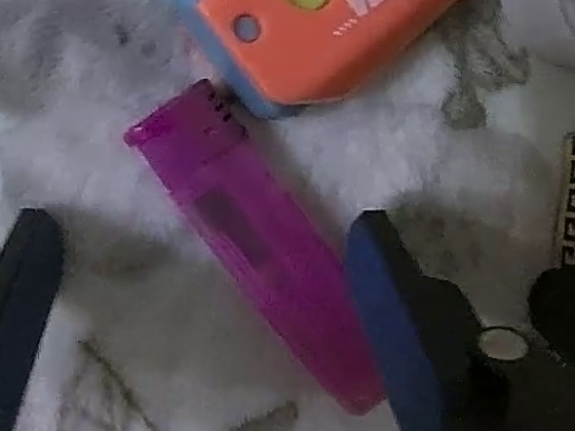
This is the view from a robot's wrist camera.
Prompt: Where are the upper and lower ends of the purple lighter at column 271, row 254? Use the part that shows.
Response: column 167, row 102 and column 377, row 403

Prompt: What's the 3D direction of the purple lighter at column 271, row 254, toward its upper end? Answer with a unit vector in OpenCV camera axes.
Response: (-0.54, -0.80, -0.25)

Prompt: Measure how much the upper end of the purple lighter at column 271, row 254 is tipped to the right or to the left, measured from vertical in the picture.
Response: 35 degrees left.

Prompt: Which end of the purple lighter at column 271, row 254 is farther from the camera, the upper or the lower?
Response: Lower.

